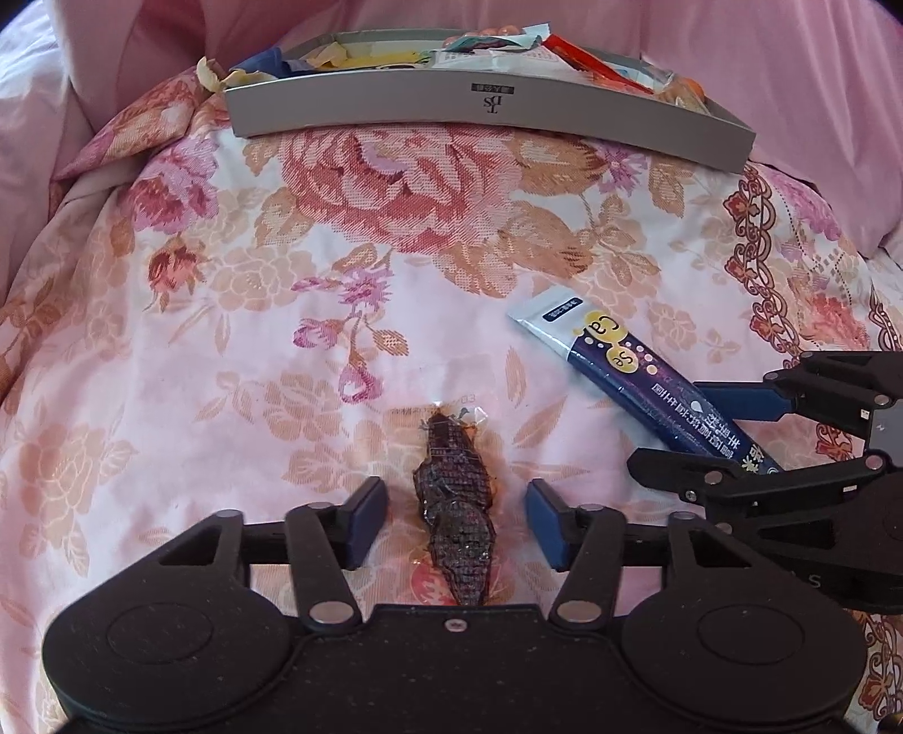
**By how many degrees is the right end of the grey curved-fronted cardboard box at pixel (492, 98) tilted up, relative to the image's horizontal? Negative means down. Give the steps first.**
Ends: right (751, 157); left (227, 114)
Result: -5

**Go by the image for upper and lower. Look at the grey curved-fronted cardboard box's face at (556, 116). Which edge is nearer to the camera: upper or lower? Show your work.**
Normal (right, down, forward): x=-0.02, y=0.87, z=-0.49
Result: Upper

